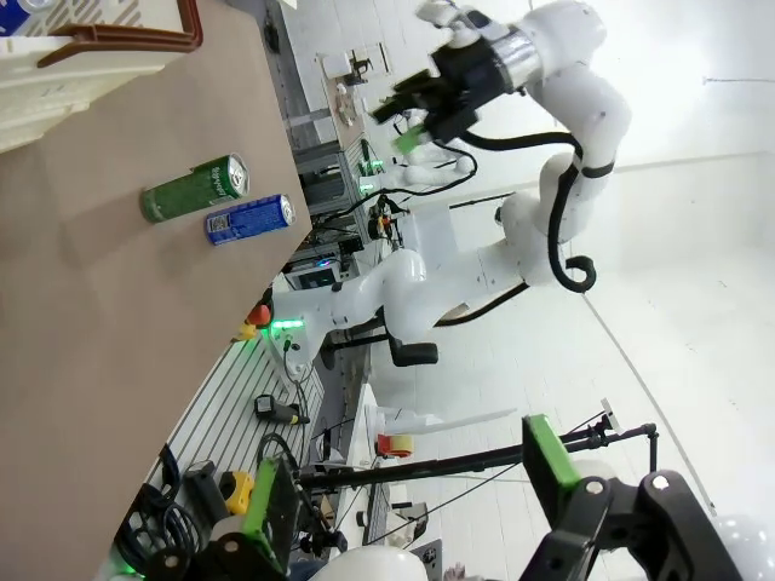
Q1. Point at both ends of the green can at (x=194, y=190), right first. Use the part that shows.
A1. (x=246, y=168) and (x=143, y=213)

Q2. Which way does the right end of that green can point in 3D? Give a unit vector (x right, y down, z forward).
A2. [0.96, -0.26, -0.13]

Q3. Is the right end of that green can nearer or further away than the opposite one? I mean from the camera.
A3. nearer

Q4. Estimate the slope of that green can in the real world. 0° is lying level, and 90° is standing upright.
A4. 83°

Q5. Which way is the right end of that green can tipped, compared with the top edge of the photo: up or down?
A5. up

